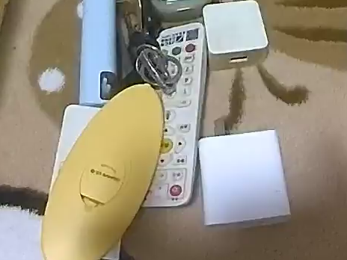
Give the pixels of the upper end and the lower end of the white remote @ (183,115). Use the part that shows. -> (192,19) and (173,210)
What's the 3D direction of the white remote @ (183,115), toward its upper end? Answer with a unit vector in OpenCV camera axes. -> x=0.09, y=-0.92, z=0.39
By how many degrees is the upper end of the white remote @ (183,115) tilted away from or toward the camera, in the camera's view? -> away by 26°
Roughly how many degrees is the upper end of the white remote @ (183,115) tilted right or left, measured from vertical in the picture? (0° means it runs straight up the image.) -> right by 6°
